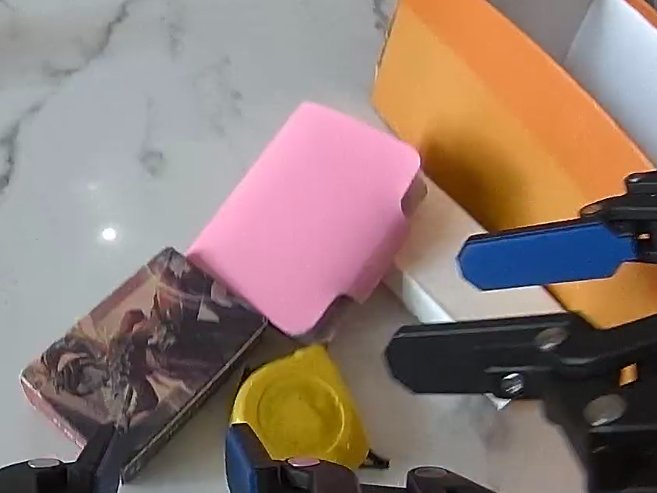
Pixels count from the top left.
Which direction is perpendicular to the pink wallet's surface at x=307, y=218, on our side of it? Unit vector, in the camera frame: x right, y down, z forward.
[-0.12, -0.41, -0.91]
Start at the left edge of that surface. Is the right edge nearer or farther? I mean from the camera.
nearer
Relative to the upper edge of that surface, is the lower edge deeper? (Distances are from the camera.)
no
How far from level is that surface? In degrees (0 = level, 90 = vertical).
26 degrees
